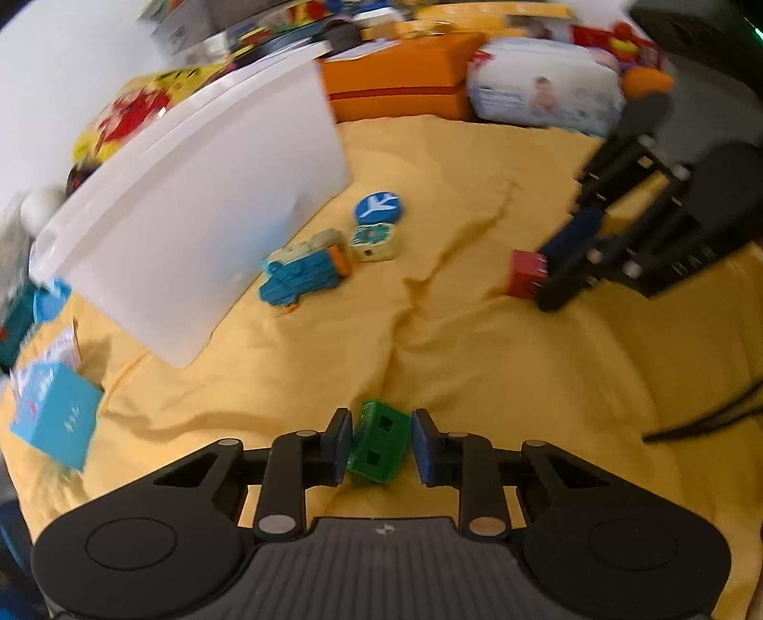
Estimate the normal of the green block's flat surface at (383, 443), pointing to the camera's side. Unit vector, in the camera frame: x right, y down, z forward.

(0.40, -0.30, -0.87)

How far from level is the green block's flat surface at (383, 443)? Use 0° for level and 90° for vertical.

42 degrees

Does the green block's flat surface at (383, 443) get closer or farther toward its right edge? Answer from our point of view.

Farther

